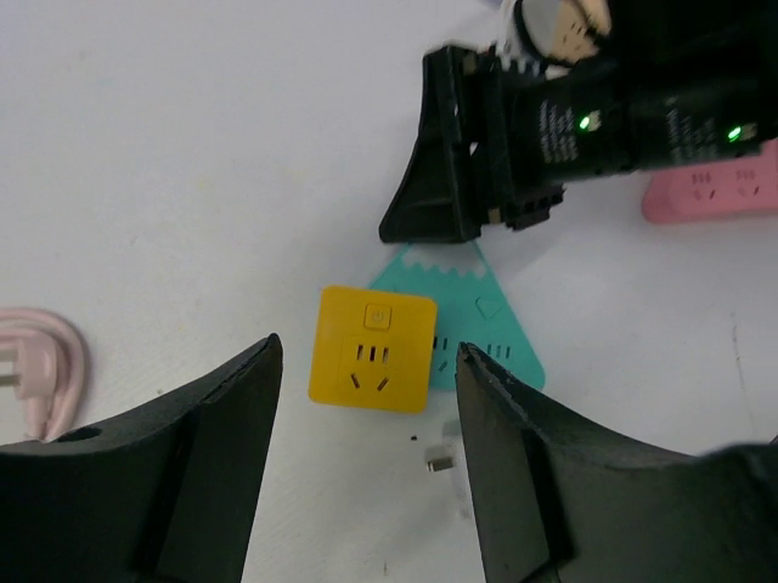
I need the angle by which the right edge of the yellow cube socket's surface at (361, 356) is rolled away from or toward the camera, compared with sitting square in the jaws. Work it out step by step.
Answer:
Normal (right, down, forward): x=0.07, y=-0.12, z=-0.99
Line between the fingertips: x=1.00, y=0.01, z=0.00
Result: 4° away from the camera
